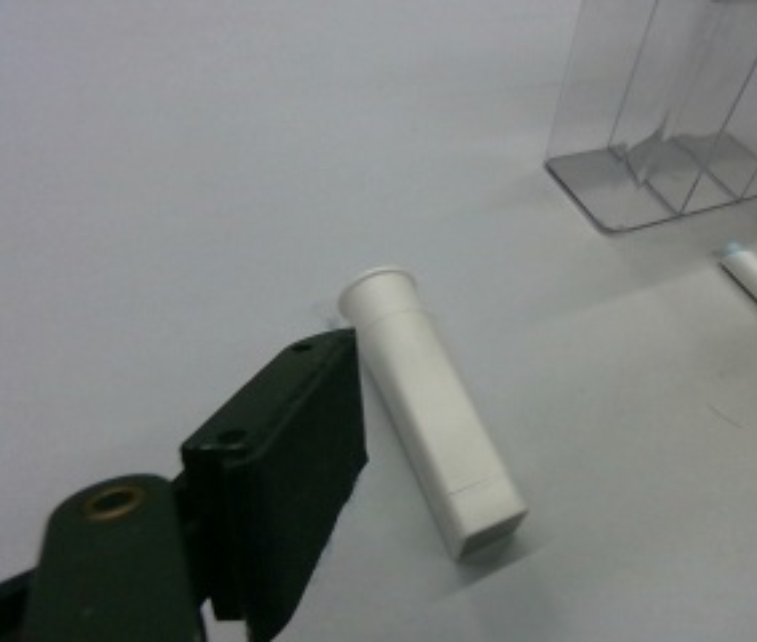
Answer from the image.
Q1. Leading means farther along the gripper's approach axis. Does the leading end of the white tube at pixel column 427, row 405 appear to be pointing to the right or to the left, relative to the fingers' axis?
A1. Left

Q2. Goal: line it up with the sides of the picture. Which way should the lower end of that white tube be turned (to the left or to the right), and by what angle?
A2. Turn it 25° left

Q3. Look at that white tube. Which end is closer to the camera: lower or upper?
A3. Lower

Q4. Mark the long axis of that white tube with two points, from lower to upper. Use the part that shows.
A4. column 490, row 540 and column 365, row 272

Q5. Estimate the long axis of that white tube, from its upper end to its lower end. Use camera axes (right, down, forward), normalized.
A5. x=0.33, y=0.75, z=-0.57

